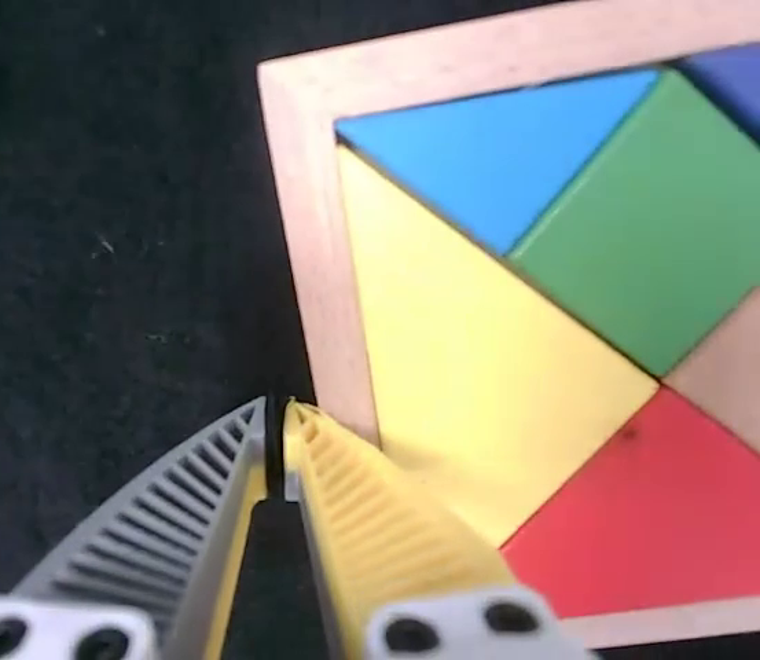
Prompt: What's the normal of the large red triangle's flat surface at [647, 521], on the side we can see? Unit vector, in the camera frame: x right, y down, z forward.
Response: (0.13, 0.29, -0.95)

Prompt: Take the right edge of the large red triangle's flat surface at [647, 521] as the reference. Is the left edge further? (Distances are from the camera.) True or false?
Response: false

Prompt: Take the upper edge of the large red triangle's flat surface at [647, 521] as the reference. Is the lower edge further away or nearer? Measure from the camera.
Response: further away

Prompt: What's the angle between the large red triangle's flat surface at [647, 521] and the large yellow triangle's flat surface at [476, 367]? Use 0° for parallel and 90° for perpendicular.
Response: 3°

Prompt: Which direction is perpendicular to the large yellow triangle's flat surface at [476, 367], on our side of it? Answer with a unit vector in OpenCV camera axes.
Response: (0.07, 0.29, -0.95)

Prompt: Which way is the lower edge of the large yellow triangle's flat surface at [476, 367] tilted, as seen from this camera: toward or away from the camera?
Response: away

